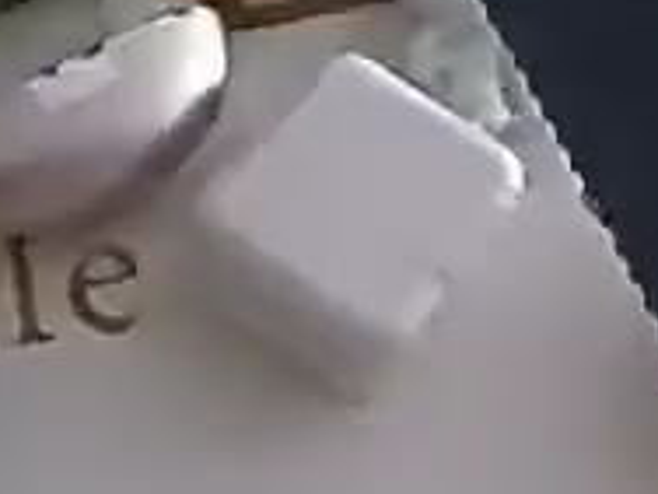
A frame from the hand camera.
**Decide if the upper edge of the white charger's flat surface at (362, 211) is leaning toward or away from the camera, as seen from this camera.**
away

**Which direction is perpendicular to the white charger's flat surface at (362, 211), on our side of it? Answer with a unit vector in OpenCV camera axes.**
(0.11, -0.41, -0.91)

